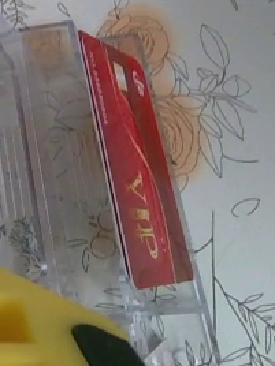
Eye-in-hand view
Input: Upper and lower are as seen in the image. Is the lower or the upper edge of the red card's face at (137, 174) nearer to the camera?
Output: lower
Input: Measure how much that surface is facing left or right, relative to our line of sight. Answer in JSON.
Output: {"direction": "right", "degrees": 67}
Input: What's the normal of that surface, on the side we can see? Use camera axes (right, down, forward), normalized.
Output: [0.90, -0.20, -0.38]
